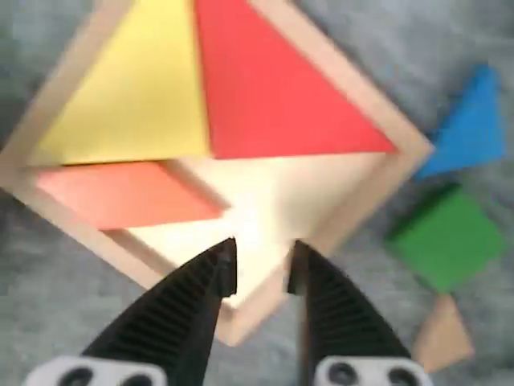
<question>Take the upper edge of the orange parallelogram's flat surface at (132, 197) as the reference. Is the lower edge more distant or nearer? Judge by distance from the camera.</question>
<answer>More distant</answer>
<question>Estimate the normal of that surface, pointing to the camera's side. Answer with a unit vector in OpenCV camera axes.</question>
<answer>x=-0.02, y=0.31, z=-0.95</answer>
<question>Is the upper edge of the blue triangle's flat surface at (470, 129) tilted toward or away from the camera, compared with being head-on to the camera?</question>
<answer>Toward</answer>
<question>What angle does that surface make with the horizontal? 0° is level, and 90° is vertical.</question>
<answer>3 deg</answer>
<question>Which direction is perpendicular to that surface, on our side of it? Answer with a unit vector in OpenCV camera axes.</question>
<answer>x=-0.01, y=0.28, z=-0.96</answer>
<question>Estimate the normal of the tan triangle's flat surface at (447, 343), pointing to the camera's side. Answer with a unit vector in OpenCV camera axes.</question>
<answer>x=-0.01, y=0.29, z=-0.96</answer>
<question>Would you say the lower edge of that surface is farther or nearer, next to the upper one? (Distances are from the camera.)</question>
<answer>Farther</answer>
